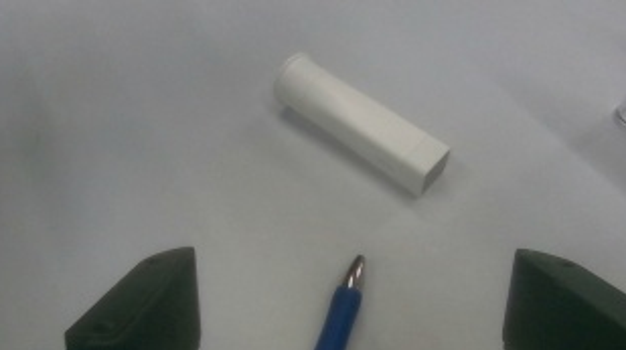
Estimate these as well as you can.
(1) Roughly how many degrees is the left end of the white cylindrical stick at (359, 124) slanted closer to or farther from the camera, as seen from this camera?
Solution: farther by 24°
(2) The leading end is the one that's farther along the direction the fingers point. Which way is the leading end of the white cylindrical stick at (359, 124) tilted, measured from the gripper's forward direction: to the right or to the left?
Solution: left
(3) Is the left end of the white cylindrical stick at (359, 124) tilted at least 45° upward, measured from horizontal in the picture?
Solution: nope
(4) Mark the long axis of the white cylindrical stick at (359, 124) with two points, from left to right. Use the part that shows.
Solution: (279, 72) and (438, 176)
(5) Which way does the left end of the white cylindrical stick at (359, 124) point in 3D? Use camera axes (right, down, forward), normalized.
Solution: x=-0.74, y=-0.54, z=0.41
